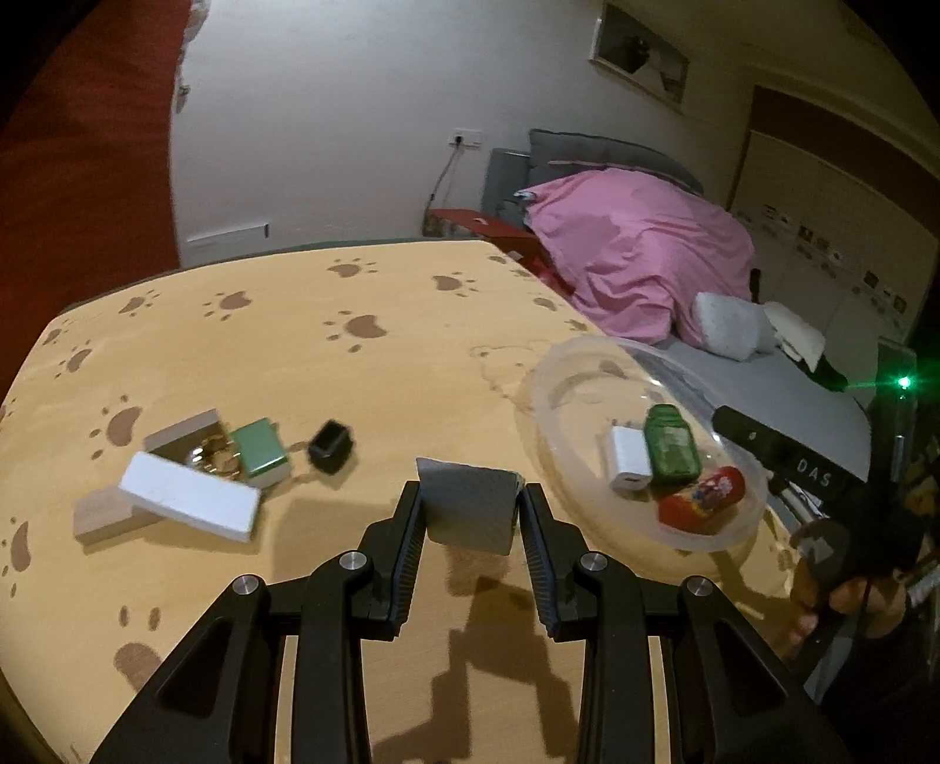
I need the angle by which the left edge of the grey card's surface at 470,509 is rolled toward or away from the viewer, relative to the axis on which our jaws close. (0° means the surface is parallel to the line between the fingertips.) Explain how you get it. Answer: Normal (right, down, forward): x=-0.11, y=0.36, z=-0.93
Line between the fingertips: x=1.00, y=0.01, z=0.01
Result: Away by 7°.
